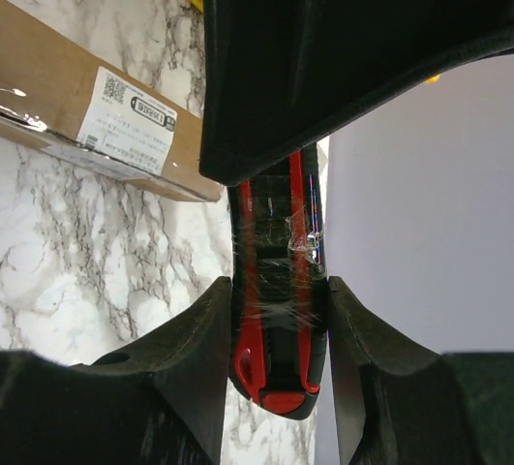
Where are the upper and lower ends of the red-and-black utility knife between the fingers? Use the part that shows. (279, 144) and (276, 419)
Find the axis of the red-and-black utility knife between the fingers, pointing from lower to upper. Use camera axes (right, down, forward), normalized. (0.00, -0.98, -0.22)
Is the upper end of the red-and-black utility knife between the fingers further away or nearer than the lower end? nearer
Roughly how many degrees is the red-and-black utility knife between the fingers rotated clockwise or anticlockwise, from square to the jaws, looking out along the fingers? 2° clockwise
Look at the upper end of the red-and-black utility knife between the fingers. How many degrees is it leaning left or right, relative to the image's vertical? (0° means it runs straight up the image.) 1° right
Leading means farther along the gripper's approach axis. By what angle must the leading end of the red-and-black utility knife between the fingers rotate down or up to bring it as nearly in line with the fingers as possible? turn it 53° down
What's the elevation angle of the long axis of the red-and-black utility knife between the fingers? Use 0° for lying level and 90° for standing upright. 4°
